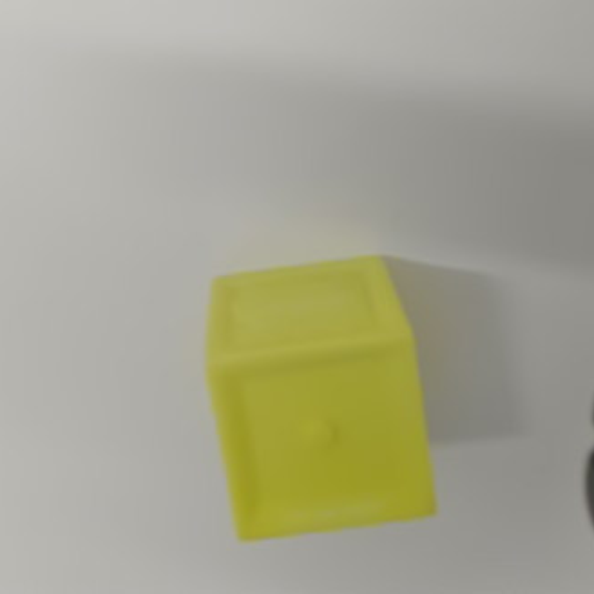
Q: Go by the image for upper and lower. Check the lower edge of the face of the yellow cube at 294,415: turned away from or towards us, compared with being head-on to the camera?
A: away from us
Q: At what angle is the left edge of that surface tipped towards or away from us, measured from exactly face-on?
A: towards us by 5°
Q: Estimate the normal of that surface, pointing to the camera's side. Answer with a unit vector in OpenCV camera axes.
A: x=0.09, y=0.38, z=-0.92
